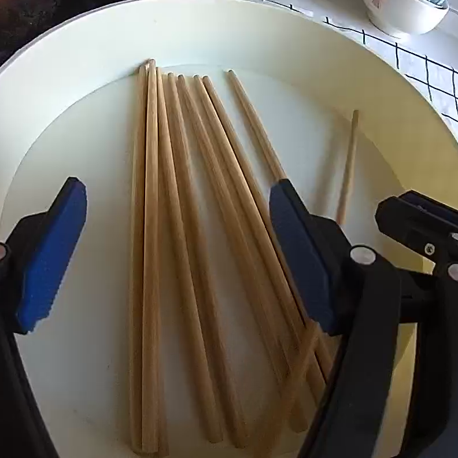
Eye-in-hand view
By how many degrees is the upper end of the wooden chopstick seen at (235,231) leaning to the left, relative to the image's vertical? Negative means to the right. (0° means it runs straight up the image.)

19

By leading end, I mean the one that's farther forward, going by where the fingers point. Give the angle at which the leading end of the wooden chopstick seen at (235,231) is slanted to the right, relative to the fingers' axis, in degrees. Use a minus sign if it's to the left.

-17

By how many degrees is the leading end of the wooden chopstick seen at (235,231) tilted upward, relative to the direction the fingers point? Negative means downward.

34

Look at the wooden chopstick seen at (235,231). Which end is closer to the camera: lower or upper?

The lower end

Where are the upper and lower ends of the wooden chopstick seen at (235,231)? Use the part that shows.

(181,75) and (287,384)

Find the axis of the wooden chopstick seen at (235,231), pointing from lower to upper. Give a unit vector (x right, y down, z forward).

x=-0.31, y=-0.91, z=0.27

